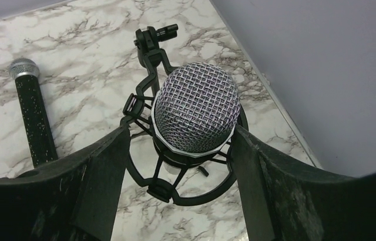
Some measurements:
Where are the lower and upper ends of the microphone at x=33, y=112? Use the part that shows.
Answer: x=46, y=163 and x=18, y=58
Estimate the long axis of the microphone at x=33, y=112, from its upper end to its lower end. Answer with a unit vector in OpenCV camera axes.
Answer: [0.43, 0.88, -0.22]
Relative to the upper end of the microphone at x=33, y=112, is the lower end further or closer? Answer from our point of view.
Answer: Closer
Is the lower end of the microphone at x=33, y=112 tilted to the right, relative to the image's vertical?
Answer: Yes
